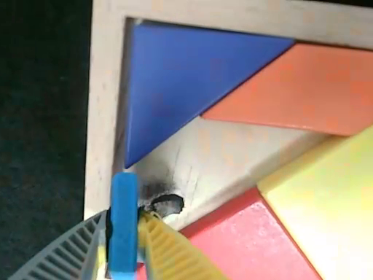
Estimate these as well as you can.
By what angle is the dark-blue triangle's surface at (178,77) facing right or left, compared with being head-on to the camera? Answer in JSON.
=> {"direction": "right", "degrees": 2}
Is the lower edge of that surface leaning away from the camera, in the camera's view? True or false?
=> True.
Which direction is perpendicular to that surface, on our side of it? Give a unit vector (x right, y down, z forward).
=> (0.05, 0.35, -0.94)
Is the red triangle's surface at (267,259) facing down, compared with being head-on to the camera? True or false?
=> True.
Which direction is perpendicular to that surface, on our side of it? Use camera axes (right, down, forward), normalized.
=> (0.04, 0.32, -0.95)
